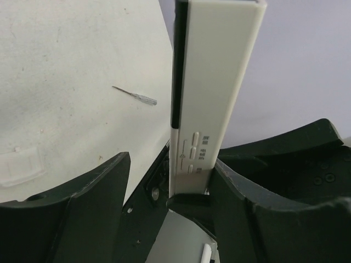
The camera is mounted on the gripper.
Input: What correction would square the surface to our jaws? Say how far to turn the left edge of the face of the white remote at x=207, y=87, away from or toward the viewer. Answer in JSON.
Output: {"turn": "toward", "degrees": 1}
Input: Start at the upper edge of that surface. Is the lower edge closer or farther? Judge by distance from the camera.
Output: farther
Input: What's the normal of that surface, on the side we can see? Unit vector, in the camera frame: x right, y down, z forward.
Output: (-0.03, 0.76, -0.65)
